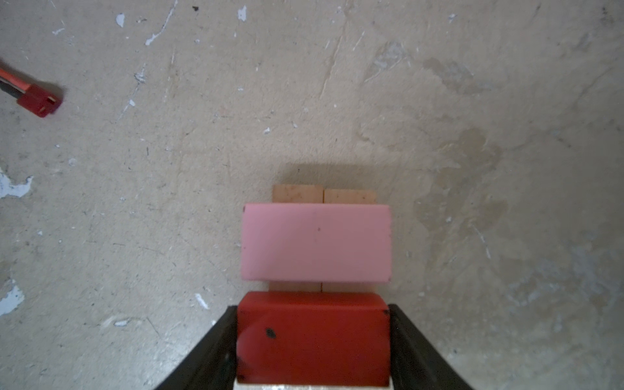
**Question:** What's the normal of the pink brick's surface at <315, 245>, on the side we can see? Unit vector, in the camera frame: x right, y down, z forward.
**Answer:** [-0.01, -0.08, -1.00]

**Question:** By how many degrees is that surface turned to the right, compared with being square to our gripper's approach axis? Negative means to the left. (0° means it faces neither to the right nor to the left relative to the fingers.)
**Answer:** -2

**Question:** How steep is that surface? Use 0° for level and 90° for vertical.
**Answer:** 1 degree

